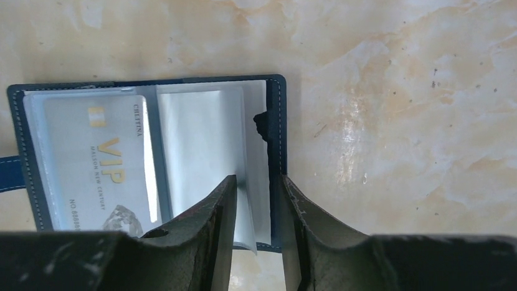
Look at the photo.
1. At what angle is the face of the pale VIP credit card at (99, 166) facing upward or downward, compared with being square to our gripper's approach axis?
Upward by 38 degrees.
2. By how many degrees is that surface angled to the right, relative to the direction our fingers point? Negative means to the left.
2
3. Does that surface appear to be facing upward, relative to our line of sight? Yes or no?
No.
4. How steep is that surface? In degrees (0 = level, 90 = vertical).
5 degrees.
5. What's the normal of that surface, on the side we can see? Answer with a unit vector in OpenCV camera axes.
x=0.02, y=0.21, z=-0.98
